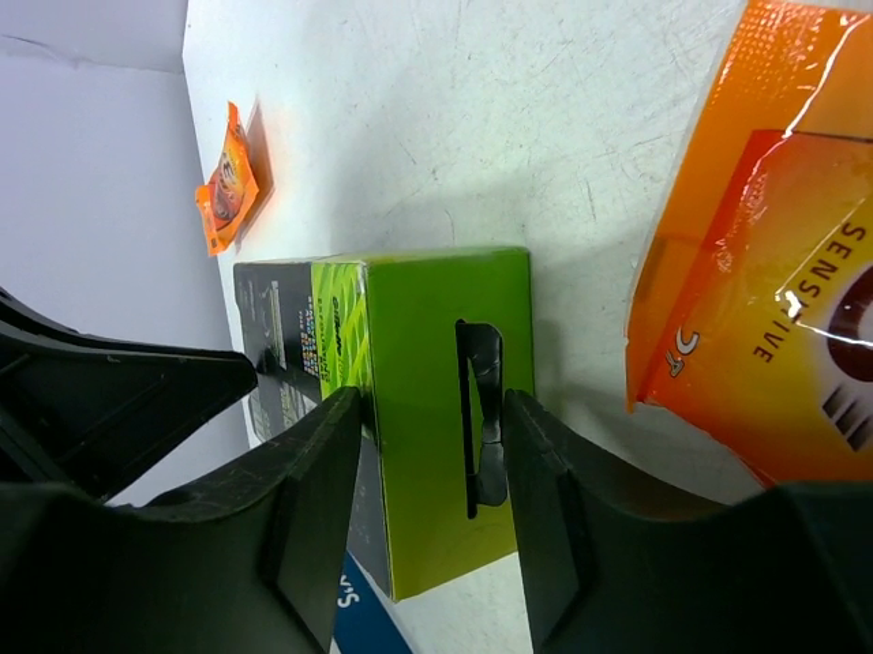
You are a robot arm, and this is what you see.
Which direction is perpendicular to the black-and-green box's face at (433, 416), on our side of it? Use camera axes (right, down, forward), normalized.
(0.49, 0.09, -0.87)
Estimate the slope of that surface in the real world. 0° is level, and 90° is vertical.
89°.
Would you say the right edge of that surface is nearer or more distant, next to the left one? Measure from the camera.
More distant.
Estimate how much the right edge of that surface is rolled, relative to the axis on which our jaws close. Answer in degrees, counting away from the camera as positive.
29
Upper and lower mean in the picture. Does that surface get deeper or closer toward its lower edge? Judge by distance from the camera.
Deeper.
